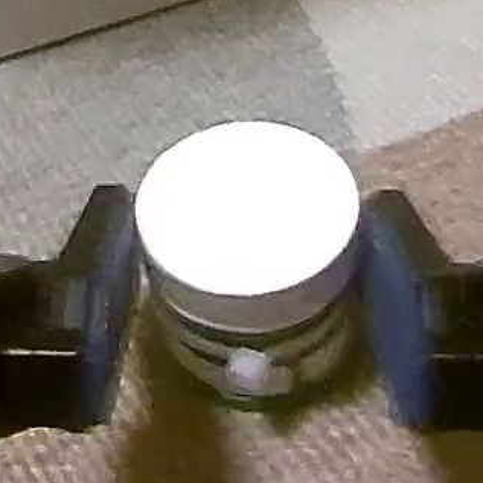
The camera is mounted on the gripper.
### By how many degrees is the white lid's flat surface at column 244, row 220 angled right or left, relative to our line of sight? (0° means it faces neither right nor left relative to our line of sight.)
left by 7 deg

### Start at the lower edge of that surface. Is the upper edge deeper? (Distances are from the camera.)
yep

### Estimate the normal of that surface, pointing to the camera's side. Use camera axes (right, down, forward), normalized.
x=-0.09, y=-0.60, z=-0.79

